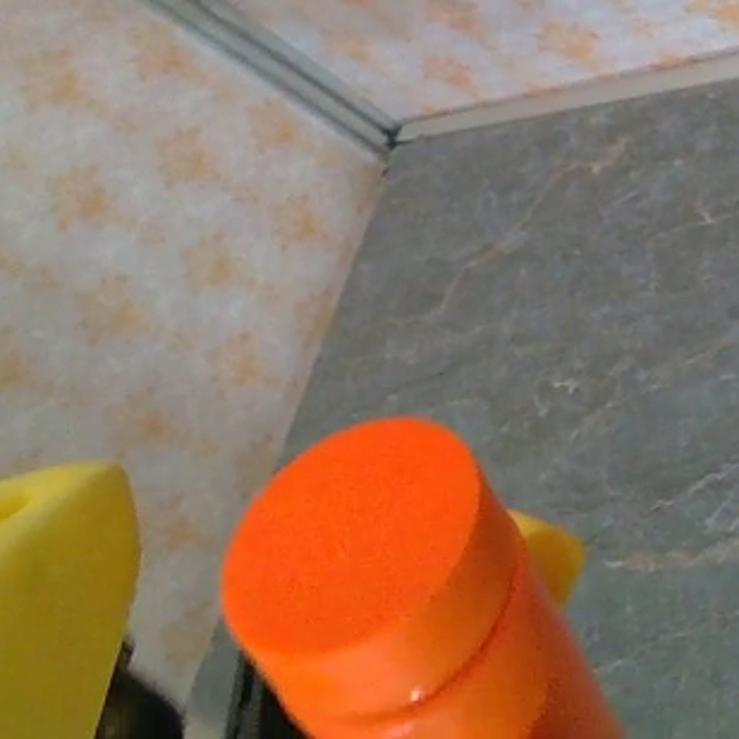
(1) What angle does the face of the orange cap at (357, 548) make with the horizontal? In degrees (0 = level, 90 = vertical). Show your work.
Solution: Normal (right, down, forward): [-0.38, -0.69, -0.62]
Up: [-0.74, -0.37, -0.57]
Result: 28°
